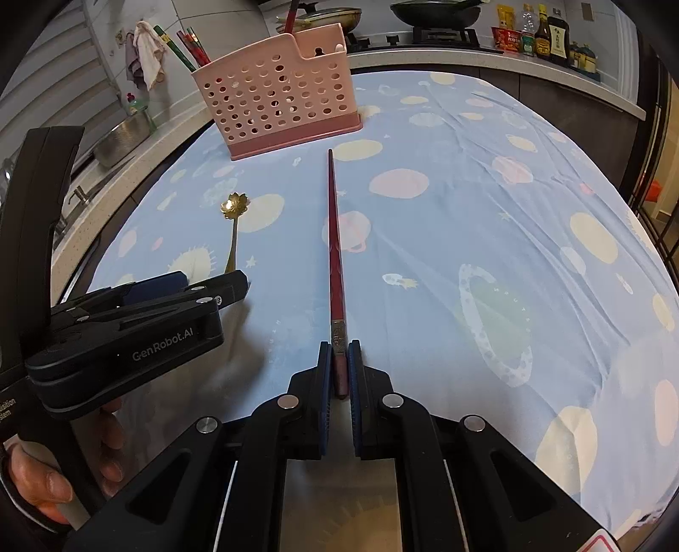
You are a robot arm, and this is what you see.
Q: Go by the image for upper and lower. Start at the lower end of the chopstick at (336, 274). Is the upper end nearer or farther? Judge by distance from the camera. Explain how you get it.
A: Ends: upper (330, 149); lower (342, 399)
Axis, lower to upper (right, down, forward): [-0.05, -0.78, 0.63]
Result: Farther
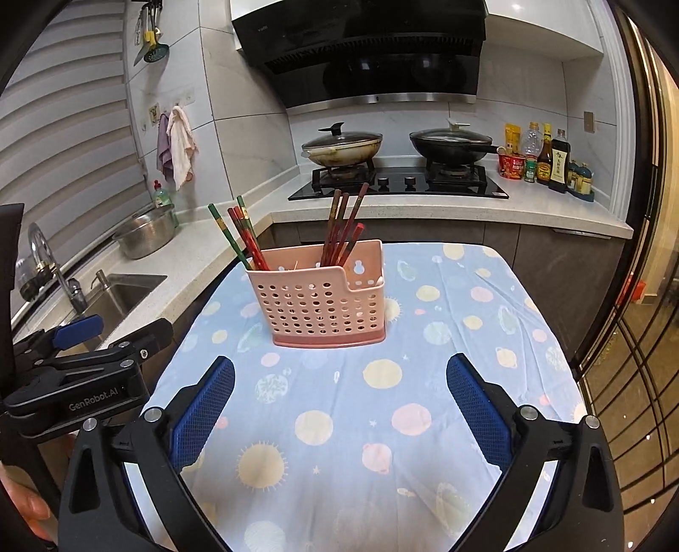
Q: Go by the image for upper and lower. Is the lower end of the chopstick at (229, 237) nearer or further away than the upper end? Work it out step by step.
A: Ends: lower (250, 270); upper (209, 203)
Axis, upper to lower (right, down, forward): [0.36, 0.77, 0.52]
Result: Further away
